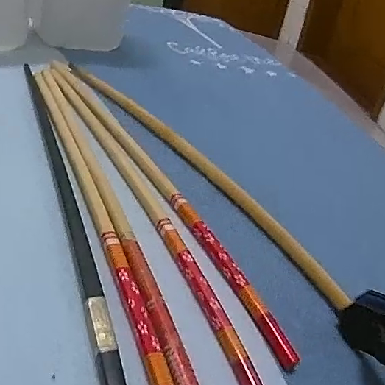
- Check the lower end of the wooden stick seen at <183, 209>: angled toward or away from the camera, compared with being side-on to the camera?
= toward
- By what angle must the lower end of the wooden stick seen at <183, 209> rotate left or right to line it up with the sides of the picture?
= turn it 38° left
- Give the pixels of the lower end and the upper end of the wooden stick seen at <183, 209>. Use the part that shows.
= <292, 369> and <54, 63>
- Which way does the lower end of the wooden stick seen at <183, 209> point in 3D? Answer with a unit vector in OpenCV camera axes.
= [0.53, 0.62, -0.58]
